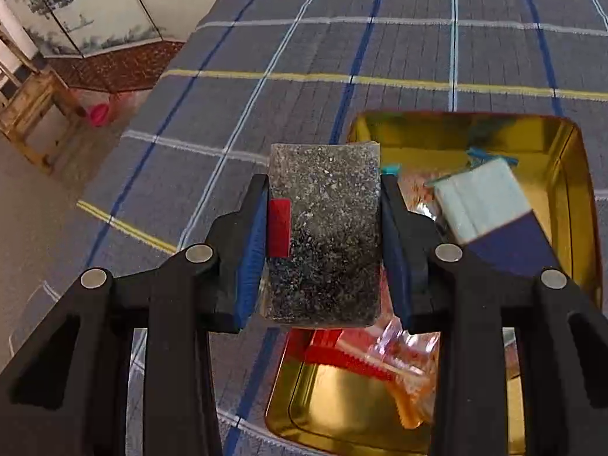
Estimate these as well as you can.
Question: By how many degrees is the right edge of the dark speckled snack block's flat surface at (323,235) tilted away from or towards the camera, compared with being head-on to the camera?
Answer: 4 degrees towards

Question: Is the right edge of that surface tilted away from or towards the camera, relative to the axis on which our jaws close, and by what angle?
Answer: 5 degrees towards

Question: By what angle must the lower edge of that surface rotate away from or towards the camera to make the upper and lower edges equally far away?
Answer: Turn it 2 degrees towards the camera

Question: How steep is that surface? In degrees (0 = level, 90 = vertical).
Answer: 26 degrees

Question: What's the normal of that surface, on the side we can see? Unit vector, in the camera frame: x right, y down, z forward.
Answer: [-0.13, 0.02, -0.99]

